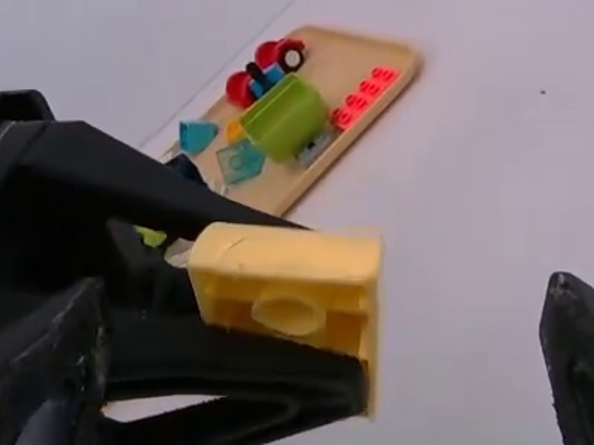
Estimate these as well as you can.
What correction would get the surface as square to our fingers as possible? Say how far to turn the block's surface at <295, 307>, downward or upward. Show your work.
Normal (right, down, forward): [-0.19, 0.74, -0.65]
Fingers: [0.04, -0.62, 0.78]
Result: Turn it 10° up.

